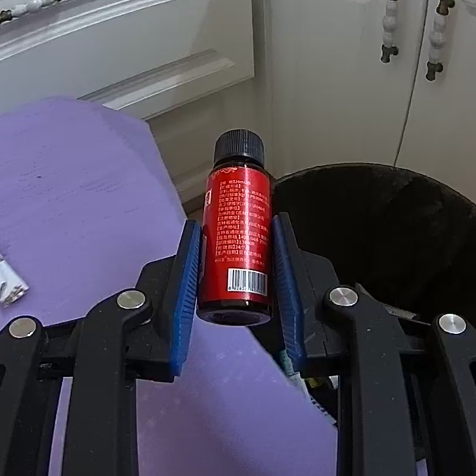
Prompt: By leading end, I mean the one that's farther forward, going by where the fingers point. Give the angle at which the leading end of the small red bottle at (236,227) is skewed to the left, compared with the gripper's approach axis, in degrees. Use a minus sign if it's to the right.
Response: -4

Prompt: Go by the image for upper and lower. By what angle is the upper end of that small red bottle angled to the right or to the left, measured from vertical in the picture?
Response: to the right by 3°

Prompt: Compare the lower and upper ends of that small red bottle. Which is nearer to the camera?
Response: the lower end

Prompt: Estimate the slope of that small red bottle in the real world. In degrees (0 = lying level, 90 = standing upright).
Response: 8°

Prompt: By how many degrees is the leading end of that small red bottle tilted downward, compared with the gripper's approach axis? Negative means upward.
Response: -31

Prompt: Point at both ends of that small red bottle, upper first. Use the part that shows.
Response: (241,129) and (230,325)

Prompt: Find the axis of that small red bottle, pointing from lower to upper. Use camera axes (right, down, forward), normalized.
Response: (0.05, -0.88, 0.47)

